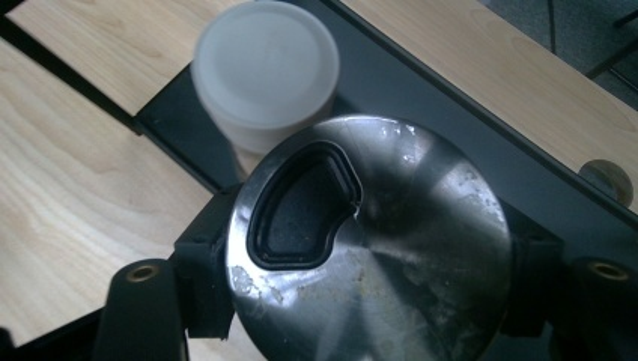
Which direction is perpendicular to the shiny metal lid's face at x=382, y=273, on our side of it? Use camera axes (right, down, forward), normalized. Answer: (-0.05, -0.17, -0.98)
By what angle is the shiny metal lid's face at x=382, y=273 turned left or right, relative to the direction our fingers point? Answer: 4 degrees left
